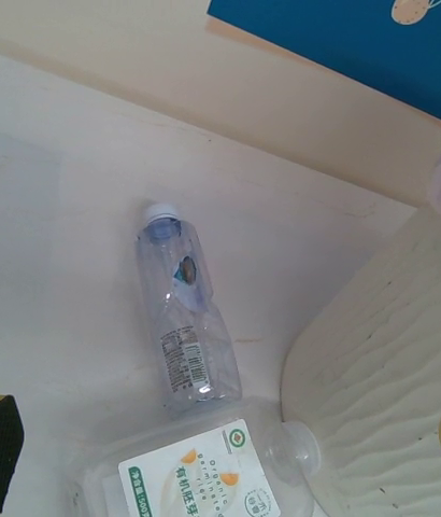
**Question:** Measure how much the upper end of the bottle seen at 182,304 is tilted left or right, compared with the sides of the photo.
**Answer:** left by 14 deg

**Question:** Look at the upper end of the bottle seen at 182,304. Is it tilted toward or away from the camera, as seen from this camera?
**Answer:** away from the camera

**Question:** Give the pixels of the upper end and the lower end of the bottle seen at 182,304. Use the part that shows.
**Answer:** 156,204 and 208,408

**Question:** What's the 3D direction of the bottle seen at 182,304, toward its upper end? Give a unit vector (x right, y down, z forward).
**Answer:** x=-0.26, y=-0.74, z=0.62

